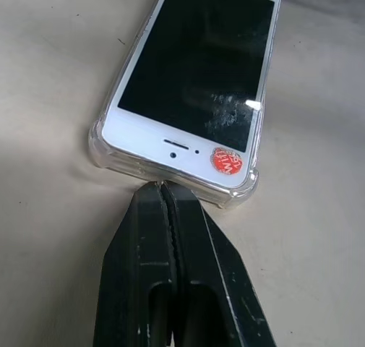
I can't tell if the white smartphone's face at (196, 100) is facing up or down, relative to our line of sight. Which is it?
Up
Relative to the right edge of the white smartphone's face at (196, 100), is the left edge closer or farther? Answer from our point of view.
Closer
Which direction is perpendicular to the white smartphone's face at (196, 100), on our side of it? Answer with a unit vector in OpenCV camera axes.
x=0.29, y=-0.39, z=-0.87
